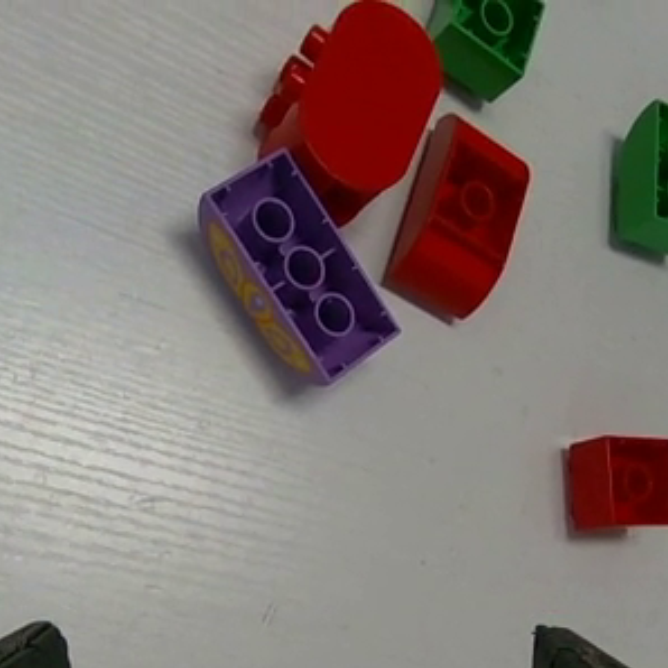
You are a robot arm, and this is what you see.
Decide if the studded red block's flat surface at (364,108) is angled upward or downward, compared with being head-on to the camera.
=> up
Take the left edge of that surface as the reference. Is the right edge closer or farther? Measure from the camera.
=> farther
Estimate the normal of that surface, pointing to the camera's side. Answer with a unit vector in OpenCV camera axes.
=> (0.44, -0.24, -0.86)
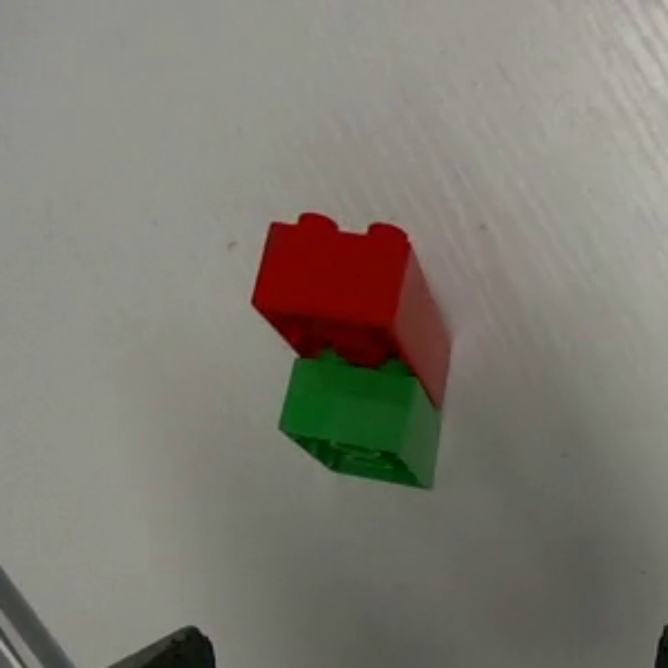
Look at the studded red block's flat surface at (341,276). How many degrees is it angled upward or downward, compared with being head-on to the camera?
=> 19° up
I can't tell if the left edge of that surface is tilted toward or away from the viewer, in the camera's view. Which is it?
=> away
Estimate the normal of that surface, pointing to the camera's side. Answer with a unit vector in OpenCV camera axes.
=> (-0.23, -0.26, -0.94)
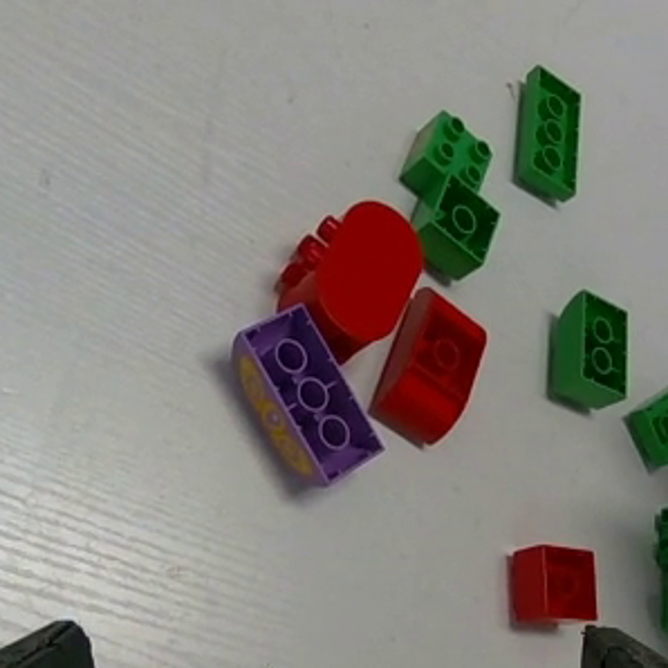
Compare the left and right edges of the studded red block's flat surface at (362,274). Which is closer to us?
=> left
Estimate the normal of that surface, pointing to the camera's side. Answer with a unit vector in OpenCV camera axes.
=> (0.51, -0.34, -0.79)
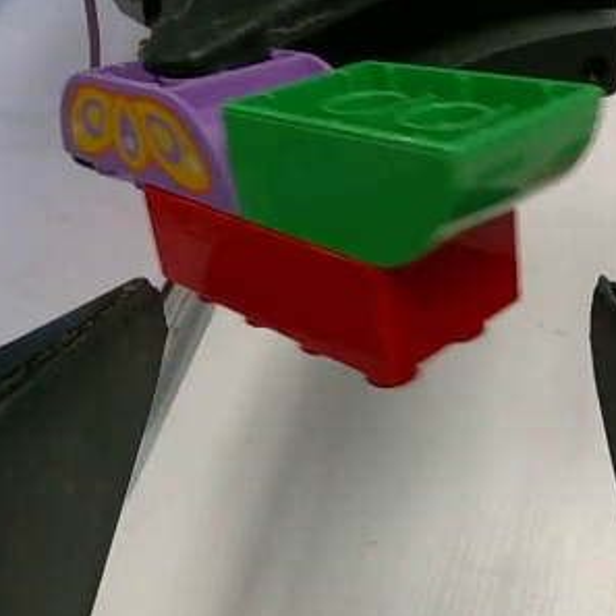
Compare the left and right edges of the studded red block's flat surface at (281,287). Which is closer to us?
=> right
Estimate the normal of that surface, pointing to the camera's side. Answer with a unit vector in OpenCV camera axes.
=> (-0.72, 0.43, -0.55)
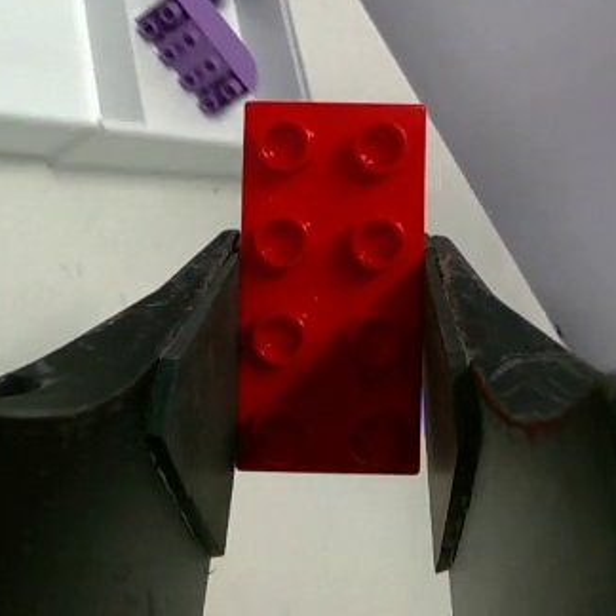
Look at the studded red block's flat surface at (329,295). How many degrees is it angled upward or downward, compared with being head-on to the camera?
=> 3° down
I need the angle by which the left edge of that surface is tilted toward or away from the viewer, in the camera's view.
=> 0°
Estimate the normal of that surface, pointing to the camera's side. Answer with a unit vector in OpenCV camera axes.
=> (-0.03, 0.06, -1.00)
